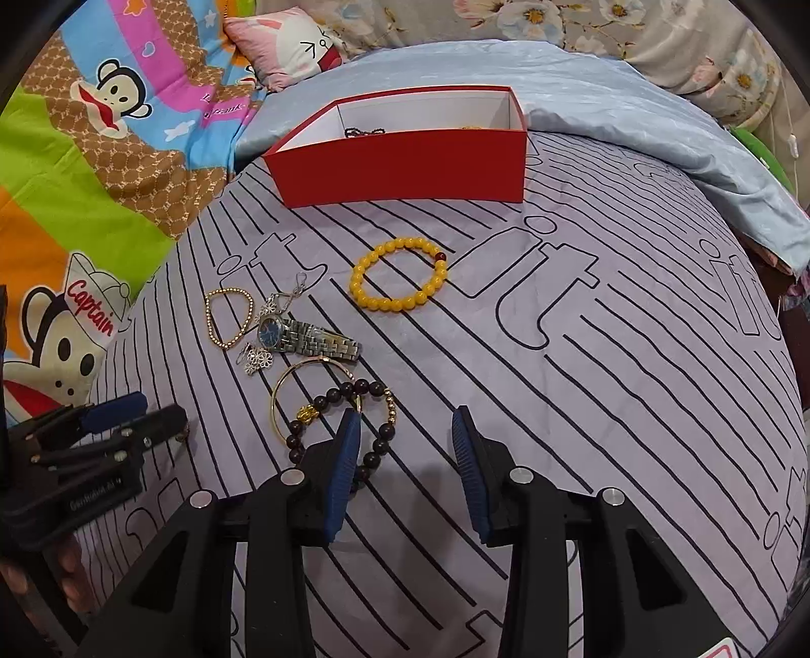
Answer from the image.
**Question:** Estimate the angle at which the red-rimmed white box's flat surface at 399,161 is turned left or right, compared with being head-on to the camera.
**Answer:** 14° left

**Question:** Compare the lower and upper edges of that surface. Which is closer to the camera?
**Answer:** upper

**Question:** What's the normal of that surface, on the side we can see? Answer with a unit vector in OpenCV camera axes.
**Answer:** [-0.20, 0.84, -0.50]

